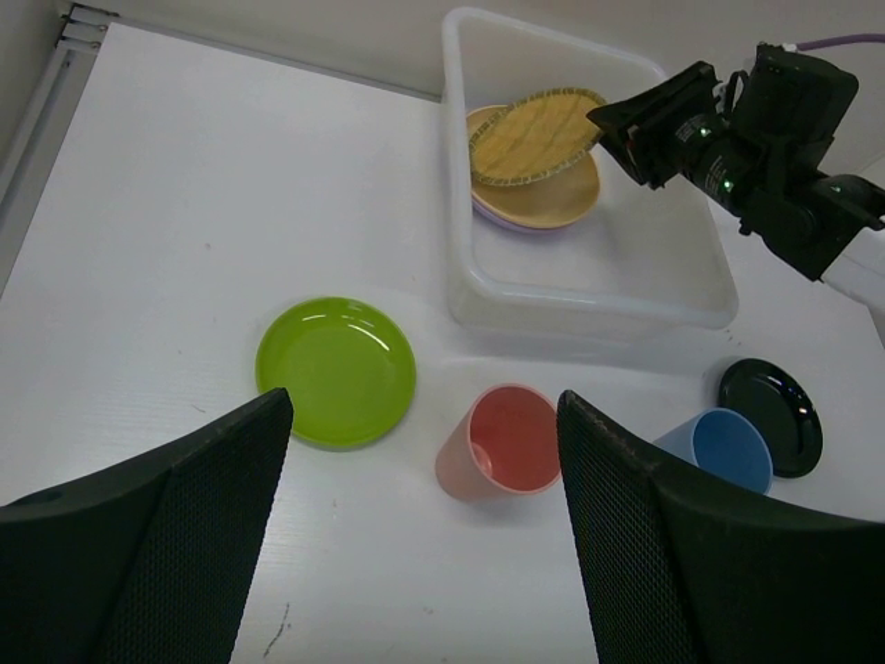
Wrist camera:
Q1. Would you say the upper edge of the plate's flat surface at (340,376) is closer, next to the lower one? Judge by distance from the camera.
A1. no

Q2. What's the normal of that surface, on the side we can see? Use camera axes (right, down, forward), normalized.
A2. x=0.28, y=-0.41, z=-0.87

